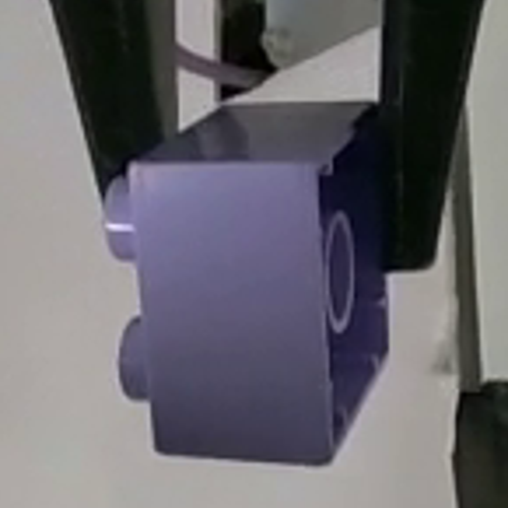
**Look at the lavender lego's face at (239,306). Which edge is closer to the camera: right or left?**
The right edge.

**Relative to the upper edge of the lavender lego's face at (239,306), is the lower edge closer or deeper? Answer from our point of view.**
Deeper.

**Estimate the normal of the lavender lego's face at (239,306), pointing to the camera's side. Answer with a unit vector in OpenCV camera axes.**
(-0.29, 0.30, -0.91)

